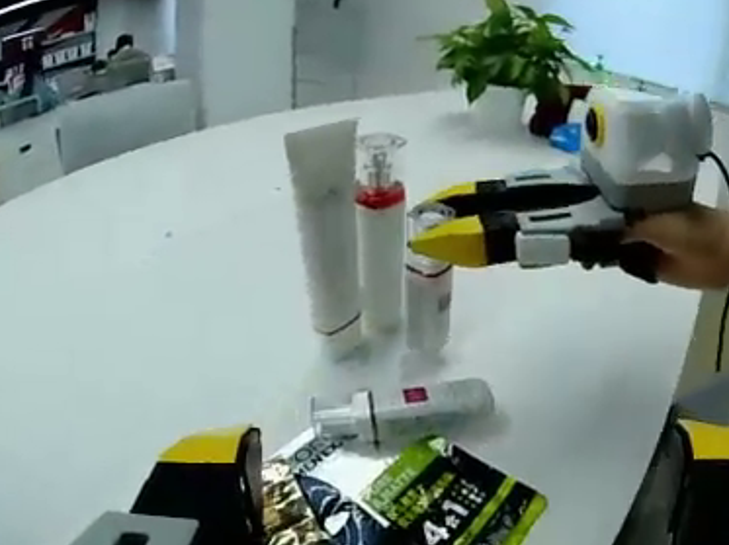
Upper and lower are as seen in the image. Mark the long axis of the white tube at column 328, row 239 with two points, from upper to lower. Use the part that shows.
column 321, row 122 and column 342, row 355
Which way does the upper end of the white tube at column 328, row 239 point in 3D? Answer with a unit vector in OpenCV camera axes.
[-0.05, -0.85, -0.52]
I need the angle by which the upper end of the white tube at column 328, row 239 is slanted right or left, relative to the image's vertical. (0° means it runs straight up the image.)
5 degrees left
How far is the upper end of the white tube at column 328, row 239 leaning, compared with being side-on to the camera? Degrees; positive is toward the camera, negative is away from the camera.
29
